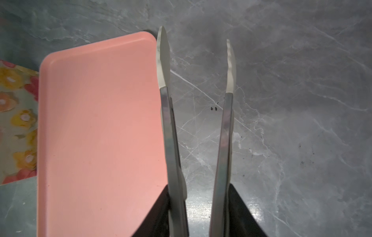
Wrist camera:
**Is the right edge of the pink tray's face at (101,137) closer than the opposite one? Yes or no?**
yes

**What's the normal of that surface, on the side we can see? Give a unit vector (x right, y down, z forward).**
x=-0.22, y=-0.07, z=-0.97

